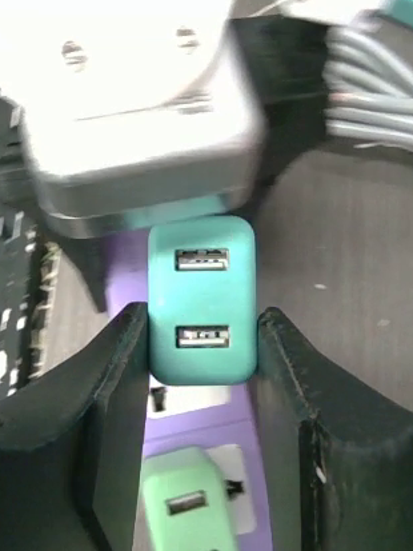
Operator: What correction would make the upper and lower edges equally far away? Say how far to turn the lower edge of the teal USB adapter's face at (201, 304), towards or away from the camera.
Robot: turn it away from the camera by 2°
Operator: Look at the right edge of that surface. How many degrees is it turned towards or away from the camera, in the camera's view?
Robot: towards the camera by 1°
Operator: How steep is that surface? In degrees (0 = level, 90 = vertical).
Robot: 5°
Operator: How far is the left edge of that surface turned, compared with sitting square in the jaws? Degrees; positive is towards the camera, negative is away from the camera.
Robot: -1
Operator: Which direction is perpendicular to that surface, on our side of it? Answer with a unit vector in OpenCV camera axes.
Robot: x=-0.02, y=-0.09, z=-1.00
